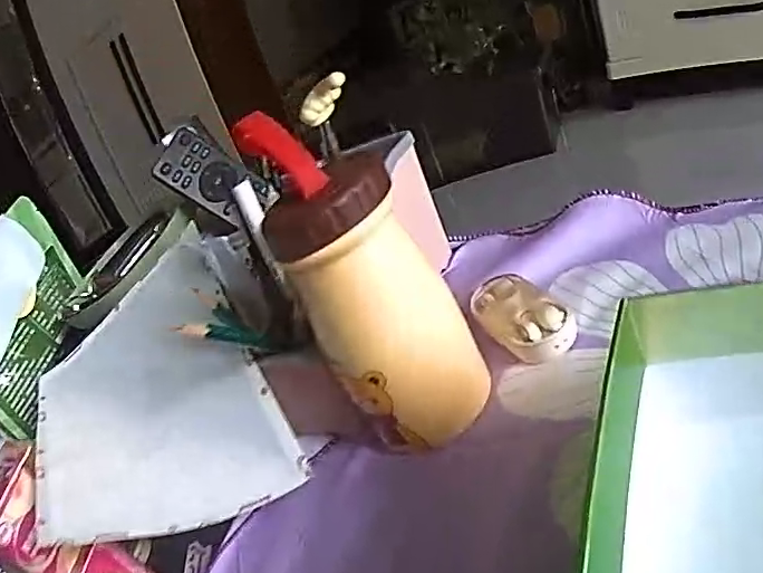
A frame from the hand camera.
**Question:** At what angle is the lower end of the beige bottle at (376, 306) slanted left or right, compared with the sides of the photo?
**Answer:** right by 30°

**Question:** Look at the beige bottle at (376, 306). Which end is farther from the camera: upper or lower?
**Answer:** lower

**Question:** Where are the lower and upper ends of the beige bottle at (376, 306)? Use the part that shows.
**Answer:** (455, 435) and (306, 174)

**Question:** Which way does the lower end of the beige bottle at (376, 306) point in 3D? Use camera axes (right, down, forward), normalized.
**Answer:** [0.48, 0.80, 0.36]

